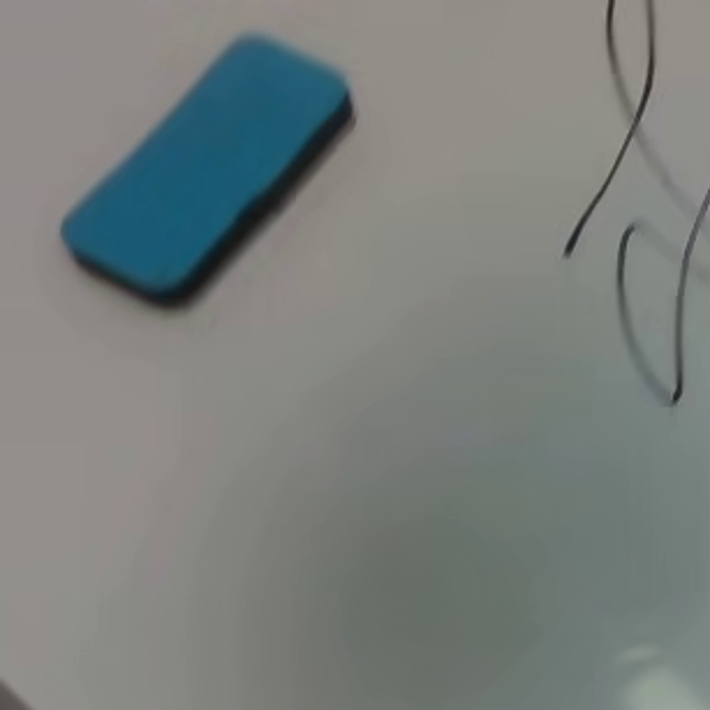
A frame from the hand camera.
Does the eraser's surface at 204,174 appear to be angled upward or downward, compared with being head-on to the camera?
up
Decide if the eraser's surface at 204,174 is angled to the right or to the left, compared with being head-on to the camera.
left
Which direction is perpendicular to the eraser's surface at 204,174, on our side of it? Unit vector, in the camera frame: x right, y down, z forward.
[-0.19, -0.55, -0.81]
